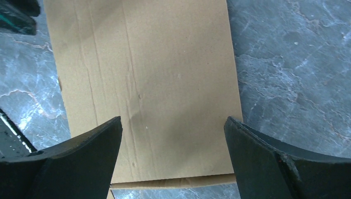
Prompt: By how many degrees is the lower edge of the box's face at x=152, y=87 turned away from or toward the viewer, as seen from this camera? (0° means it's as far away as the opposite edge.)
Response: Away from the viewer by 1°

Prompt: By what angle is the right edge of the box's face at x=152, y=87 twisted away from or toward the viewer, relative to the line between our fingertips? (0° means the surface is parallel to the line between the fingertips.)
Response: Toward the viewer by 9°

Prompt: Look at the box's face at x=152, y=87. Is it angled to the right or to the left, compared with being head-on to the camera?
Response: To the left

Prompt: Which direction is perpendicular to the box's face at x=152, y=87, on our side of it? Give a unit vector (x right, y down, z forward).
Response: (-0.15, 0.08, -0.99)

